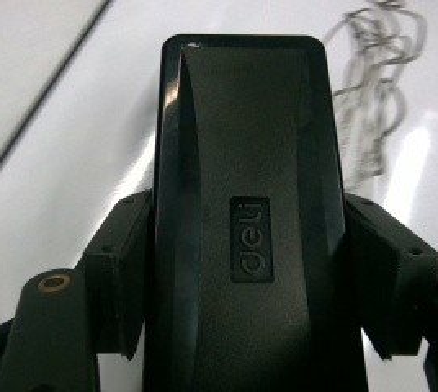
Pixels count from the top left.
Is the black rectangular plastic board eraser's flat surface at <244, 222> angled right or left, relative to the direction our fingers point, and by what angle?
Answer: Right by 1°
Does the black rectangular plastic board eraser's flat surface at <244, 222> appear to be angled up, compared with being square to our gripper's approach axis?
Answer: Yep
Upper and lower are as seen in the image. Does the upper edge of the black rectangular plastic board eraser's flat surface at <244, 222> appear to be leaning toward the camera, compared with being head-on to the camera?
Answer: Nope
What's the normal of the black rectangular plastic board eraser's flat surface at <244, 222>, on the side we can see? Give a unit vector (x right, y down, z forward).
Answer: (0.03, -0.31, -0.95)
